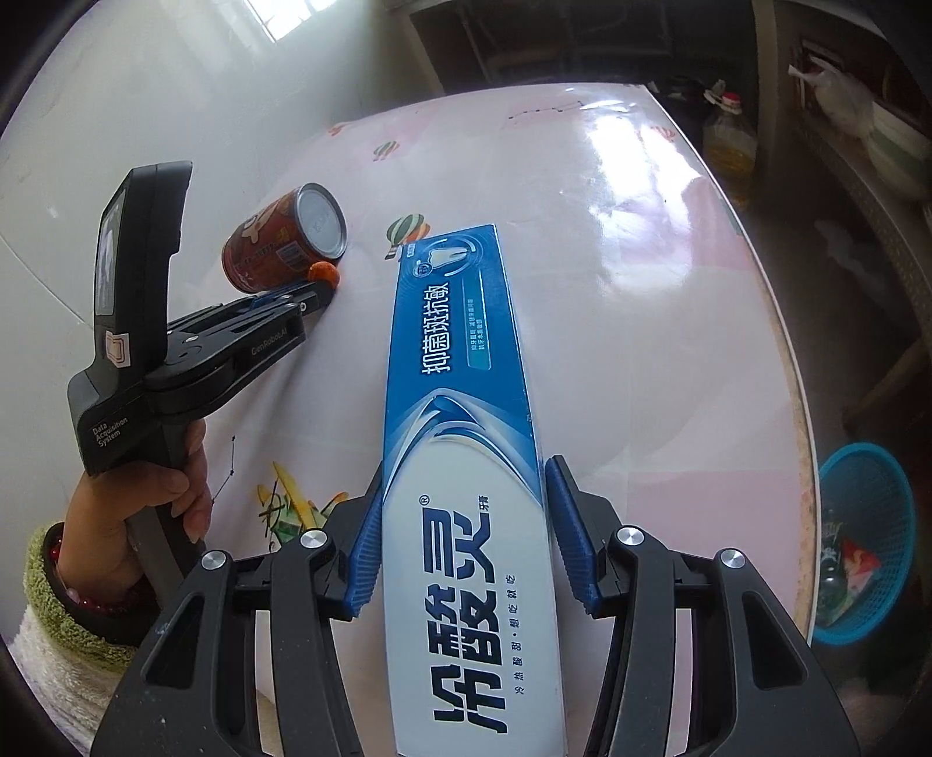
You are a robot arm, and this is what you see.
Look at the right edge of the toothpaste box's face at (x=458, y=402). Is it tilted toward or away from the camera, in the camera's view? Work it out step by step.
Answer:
Normal (right, down, forward): (-0.22, -0.52, -0.83)
Result: Toward
